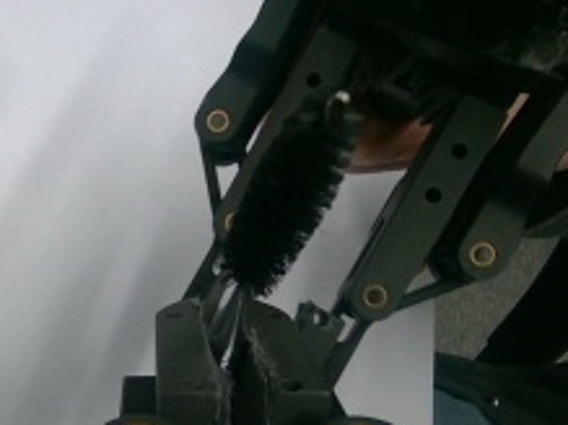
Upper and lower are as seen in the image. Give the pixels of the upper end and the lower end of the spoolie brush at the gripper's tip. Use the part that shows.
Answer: 344,93 and 240,284
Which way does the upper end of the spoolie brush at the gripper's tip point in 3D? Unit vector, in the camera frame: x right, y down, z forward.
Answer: (0.42, -0.78, -0.46)
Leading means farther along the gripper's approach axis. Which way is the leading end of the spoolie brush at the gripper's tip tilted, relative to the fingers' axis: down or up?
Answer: Down.
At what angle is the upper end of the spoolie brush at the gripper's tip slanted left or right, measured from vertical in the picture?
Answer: Right by 29 degrees.
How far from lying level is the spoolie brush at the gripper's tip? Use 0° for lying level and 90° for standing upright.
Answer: 72 degrees.
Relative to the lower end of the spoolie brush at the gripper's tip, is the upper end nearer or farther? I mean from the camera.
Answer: Nearer.
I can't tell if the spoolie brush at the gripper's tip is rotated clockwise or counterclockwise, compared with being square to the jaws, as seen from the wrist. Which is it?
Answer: Clockwise.
